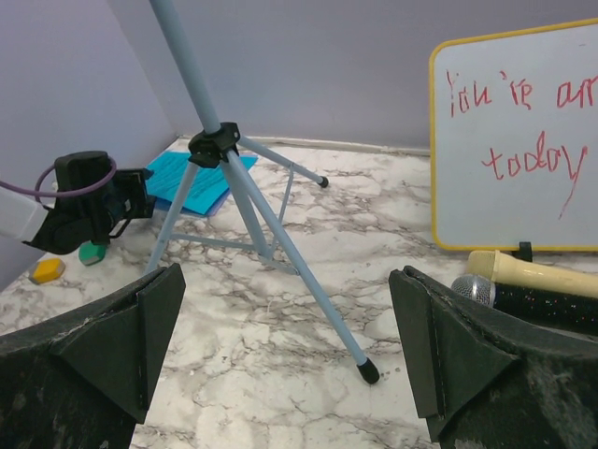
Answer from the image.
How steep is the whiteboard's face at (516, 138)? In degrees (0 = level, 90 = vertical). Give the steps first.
Normal (right, down, forward): [-0.31, 0.14, -0.94]
Up: [-0.22, -0.72, -0.66]
Result: 54°
